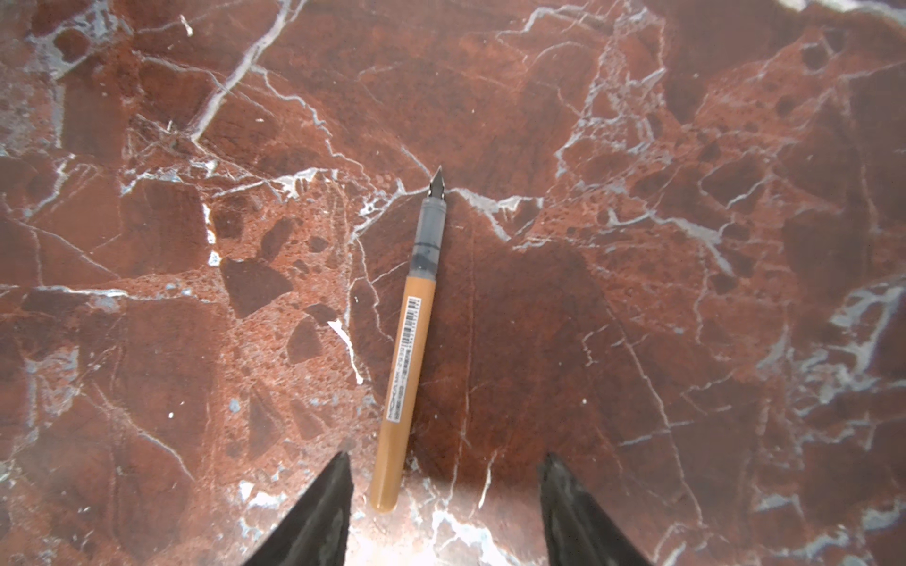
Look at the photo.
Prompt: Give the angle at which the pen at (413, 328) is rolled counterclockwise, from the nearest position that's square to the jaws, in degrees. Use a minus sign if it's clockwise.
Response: -12

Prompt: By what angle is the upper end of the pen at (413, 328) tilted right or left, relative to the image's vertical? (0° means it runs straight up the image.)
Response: Right by 10 degrees.

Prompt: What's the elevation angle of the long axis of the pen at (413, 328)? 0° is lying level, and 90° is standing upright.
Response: 1 degree.

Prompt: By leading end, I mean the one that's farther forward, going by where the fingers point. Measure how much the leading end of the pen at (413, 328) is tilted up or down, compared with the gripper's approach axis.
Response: Up by 55 degrees.

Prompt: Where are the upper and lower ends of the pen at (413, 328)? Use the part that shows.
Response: (440, 168) and (381, 512)

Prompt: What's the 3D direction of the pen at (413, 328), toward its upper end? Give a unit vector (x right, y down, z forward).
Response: [0.16, -0.97, 0.16]

